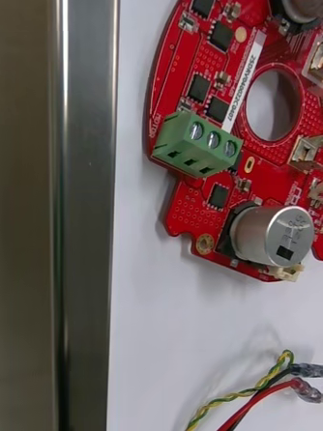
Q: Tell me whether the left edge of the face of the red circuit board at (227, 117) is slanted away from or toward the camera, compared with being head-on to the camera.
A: Toward
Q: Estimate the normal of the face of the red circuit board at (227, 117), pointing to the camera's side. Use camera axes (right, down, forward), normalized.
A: [0.52, 0.07, -0.85]
